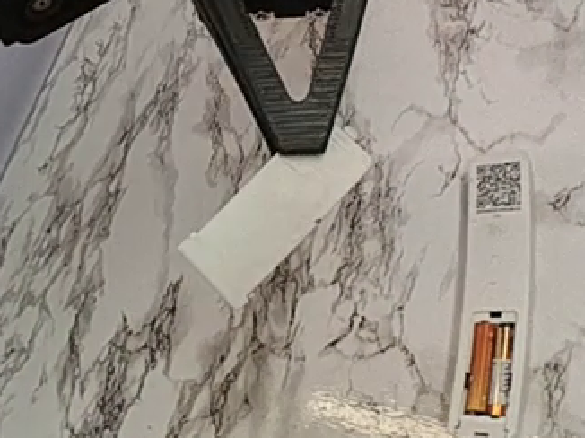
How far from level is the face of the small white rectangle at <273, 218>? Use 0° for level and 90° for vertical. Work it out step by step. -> Normal (right, down, forward): (0.02, -0.15, -0.99)
Up: (-0.47, -0.42, -0.78)
Result: 35°
